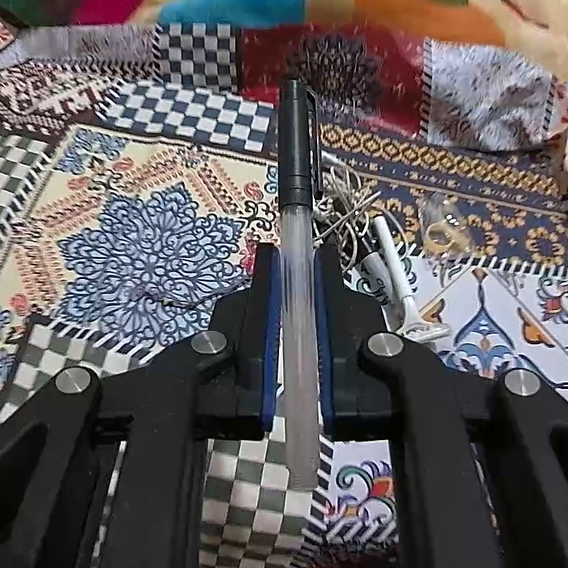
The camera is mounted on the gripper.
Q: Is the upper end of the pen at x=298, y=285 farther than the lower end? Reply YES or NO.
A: YES
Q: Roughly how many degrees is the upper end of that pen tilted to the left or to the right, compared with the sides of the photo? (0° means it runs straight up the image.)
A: 1° to the left
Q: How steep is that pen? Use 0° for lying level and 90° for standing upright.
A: 10°
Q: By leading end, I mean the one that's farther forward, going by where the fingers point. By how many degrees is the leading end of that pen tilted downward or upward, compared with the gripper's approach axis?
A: 41° upward
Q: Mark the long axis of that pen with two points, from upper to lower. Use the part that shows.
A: x=296, y=77 and x=301, y=489
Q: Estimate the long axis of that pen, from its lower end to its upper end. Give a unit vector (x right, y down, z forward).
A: (0.00, -0.96, 0.28)
